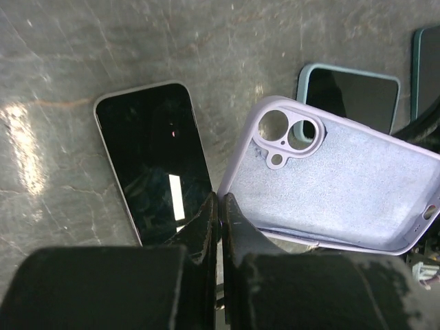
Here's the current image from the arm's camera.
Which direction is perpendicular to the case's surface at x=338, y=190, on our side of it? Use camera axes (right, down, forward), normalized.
x=0.23, y=0.39, z=-0.89

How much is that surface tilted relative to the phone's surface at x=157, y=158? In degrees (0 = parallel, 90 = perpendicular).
17 degrees.

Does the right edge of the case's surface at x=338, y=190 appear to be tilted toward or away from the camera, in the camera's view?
Away.

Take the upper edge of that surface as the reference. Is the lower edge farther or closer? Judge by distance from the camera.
Farther.

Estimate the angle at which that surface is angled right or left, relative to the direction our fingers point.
Right by 15 degrees.

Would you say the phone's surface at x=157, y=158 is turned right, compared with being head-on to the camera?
Yes.

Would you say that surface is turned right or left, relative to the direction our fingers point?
Right.

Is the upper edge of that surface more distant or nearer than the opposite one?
Nearer.

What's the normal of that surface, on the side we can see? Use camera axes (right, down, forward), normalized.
x=0.45, y=0.20, z=-0.87

